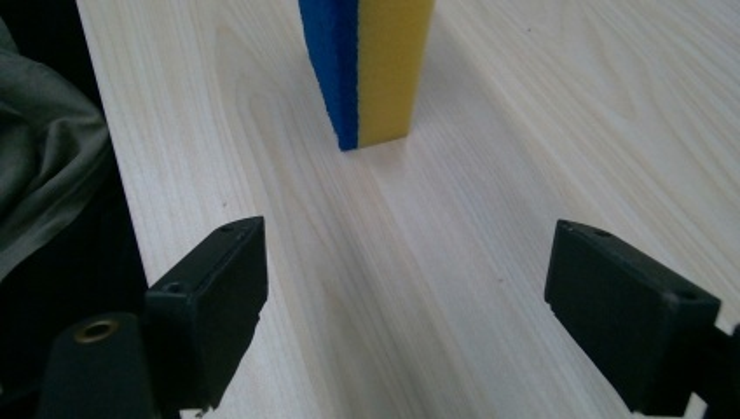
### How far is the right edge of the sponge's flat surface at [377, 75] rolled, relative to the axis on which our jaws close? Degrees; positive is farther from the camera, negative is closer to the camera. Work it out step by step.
Normal (right, down, forward): (0.28, 0.89, -0.36)
Line between the fingertips: (1.00, 0.01, 0.01)
Result: 17

